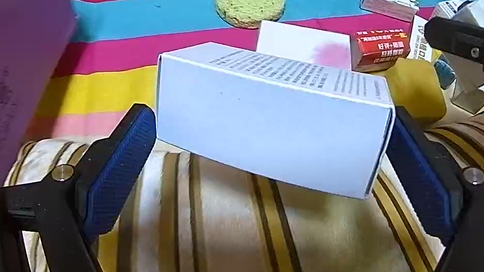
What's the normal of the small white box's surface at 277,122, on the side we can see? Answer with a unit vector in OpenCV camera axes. [-0.37, 0.33, -0.87]
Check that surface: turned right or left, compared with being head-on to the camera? Left.
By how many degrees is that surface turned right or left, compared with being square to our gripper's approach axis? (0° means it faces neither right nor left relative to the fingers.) 18 degrees left.
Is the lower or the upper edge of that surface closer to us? The upper edge.
